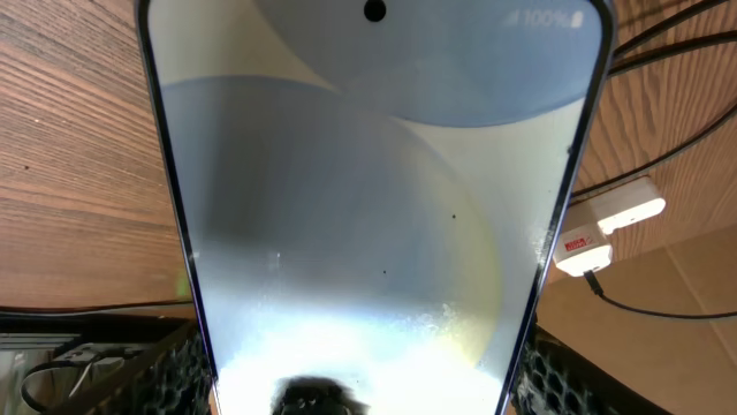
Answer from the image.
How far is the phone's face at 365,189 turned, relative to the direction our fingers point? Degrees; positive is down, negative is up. -3
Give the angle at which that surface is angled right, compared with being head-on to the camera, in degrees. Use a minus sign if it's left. -1
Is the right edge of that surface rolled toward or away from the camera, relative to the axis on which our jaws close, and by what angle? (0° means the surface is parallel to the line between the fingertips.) 1° toward the camera
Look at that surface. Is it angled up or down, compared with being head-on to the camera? Down
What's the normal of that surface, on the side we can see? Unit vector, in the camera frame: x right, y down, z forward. [-0.02, 0.38, -0.92]
